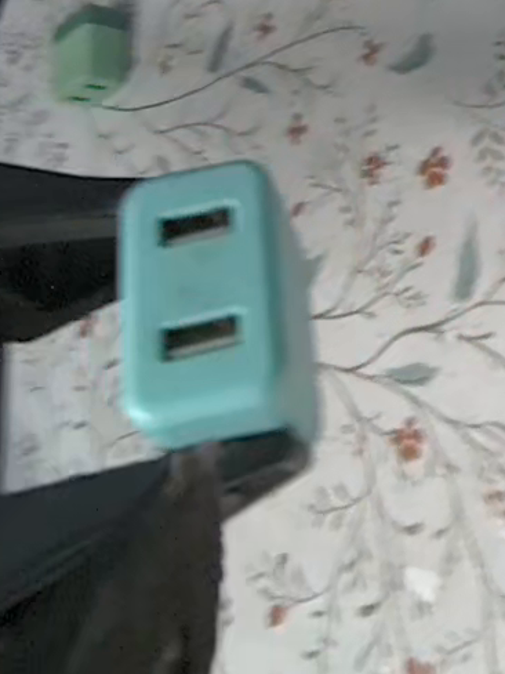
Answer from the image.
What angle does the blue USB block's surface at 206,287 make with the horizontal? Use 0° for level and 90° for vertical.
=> 44 deg
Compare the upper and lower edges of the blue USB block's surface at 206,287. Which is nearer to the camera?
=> the lower edge
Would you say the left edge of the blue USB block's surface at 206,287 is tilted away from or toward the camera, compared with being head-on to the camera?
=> away from the camera
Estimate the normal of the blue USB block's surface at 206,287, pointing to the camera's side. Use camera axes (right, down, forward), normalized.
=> (-0.17, -0.27, -0.95)
